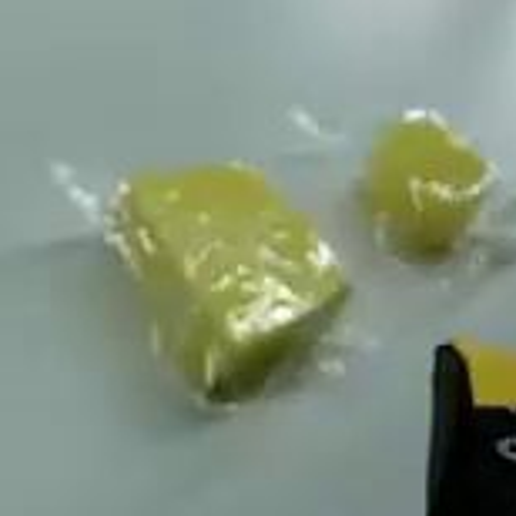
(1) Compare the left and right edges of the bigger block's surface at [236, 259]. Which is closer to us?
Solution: the left edge
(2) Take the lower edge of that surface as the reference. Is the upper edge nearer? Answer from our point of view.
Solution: no
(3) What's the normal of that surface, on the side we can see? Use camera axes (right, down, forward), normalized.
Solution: x=0.41, y=-0.63, z=-0.66
